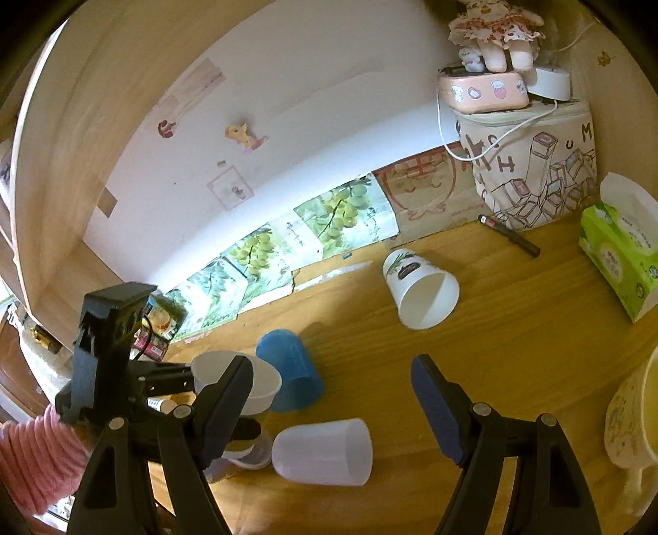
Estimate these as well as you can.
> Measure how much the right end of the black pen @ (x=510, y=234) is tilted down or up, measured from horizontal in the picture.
Down by 33 degrees.
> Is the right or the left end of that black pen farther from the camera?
Left.
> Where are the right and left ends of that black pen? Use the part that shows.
(x=539, y=254) and (x=479, y=216)
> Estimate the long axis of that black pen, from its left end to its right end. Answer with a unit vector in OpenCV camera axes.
x=0.31, y=0.51, z=-0.80
